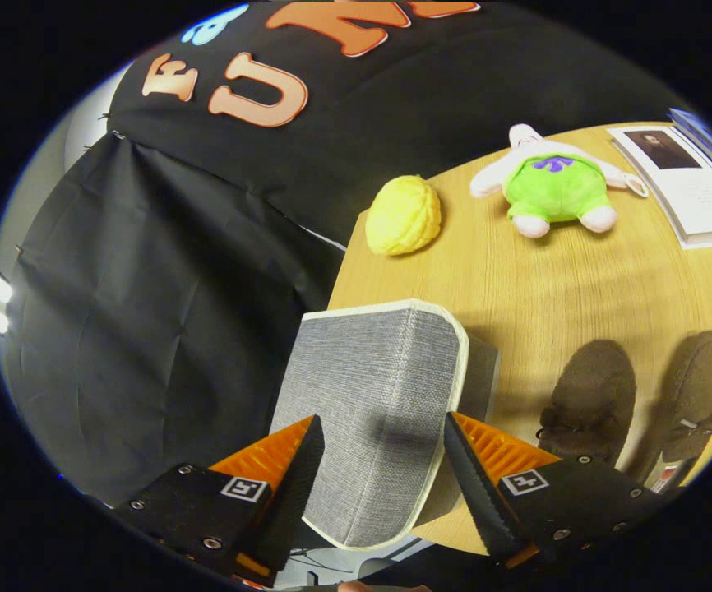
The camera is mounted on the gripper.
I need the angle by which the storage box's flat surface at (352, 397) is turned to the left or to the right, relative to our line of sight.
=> 53 degrees to the left
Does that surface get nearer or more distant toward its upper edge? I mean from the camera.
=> More distant
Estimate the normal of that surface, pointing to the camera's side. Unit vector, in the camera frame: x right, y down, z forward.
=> (-0.78, -0.37, -0.50)
